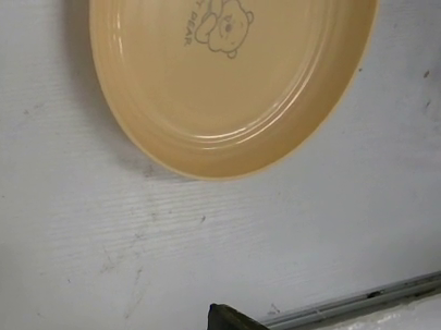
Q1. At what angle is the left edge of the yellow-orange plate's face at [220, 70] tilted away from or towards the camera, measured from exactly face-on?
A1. towards the camera by 33 degrees

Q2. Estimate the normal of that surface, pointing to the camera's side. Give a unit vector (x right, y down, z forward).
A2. (0.55, 0.20, -0.81)

